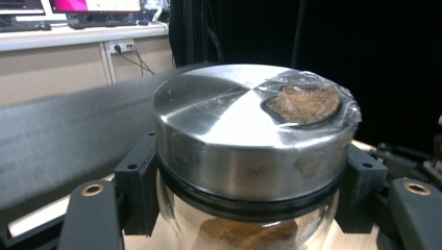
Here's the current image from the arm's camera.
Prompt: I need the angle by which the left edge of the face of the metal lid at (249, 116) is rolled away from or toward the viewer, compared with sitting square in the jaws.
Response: 2° away

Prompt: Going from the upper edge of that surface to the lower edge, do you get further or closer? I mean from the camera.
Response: Closer

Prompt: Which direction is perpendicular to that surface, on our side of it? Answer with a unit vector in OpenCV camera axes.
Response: x=-0.03, y=-0.82, z=-0.57

